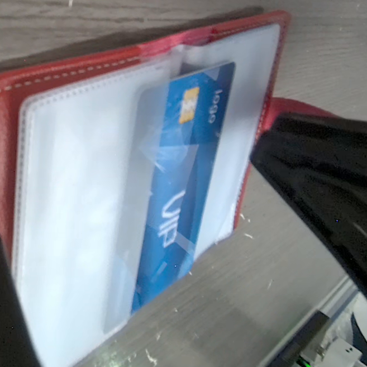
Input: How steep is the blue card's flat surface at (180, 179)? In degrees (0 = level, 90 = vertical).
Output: 2 degrees
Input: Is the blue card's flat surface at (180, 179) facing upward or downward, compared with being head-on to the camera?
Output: down
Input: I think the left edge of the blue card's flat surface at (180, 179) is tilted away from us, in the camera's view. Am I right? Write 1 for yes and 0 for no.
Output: 0
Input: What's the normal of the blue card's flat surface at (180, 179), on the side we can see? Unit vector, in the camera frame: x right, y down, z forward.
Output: (0.82, 0.43, -0.39)
